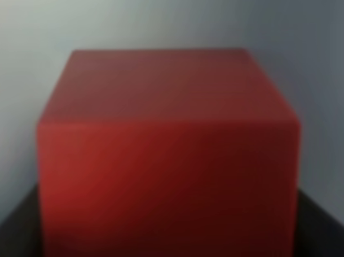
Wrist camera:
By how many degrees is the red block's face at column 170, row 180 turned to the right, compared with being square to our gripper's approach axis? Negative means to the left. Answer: 0
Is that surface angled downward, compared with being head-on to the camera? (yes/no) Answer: yes
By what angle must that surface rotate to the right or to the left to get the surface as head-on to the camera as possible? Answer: turn it left by 6°
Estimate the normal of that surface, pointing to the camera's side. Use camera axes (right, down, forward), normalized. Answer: (0.09, 0.40, -0.91)
